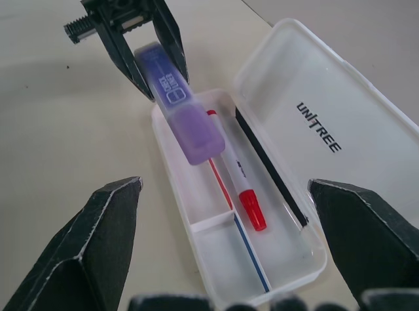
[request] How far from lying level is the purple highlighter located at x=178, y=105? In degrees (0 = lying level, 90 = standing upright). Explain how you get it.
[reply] Ends: lower x=210, y=159; upper x=143, y=45
Axis, upper to lower (right, down, forward): x=0.45, y=0.76, z=-0.48
Up: x=-0.01, y=-0.59, z=-0.81
Result: 4°
